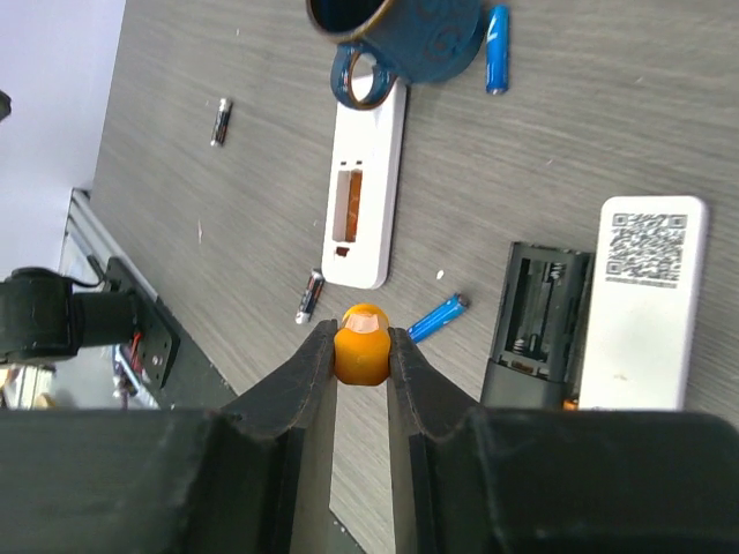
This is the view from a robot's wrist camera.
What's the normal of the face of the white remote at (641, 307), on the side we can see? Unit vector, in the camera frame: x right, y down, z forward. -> x=-0.66, y=-0.01, z=-0.75
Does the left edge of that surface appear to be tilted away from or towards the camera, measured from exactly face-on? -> away from the camera
